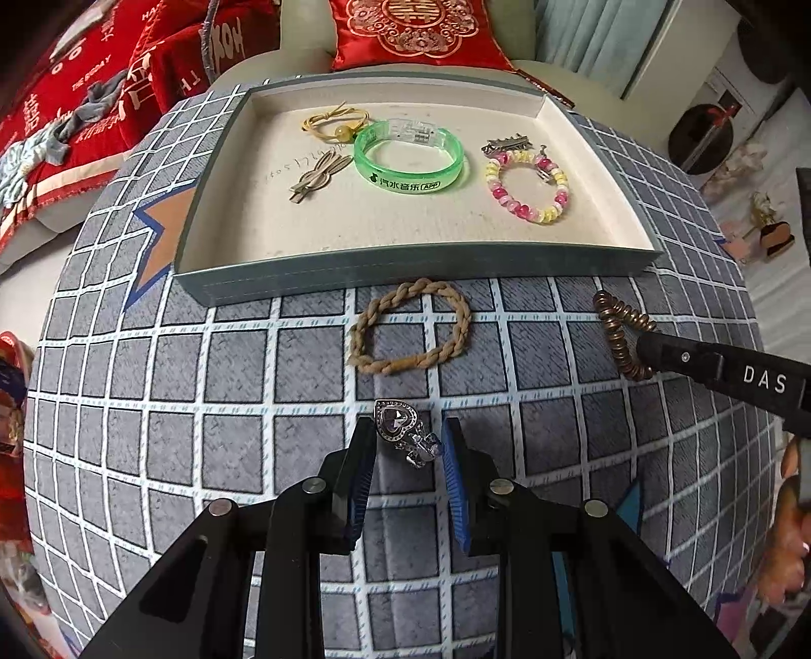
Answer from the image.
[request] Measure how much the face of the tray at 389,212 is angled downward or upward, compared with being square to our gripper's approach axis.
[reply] 35° up.
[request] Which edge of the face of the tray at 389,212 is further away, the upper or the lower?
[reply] Upper.
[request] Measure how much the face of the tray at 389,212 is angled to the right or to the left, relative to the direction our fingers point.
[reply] 6° right.
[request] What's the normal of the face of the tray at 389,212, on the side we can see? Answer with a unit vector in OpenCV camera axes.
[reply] [0.10, -0.38, -0.92]
